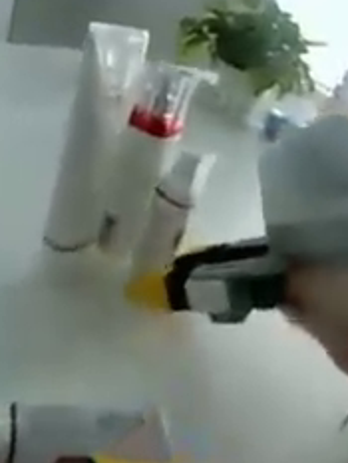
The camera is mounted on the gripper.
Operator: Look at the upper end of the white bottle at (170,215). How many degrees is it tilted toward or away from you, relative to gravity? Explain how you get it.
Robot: Ends: upper (196,148); lower (142,282)
Axis, lower to upper (right, down, forward): x=0.37, y=-0.86, z=-0.36
Up: x=0.35, y=-0.81, z=-0.47
Result: away from me by 7 degrees
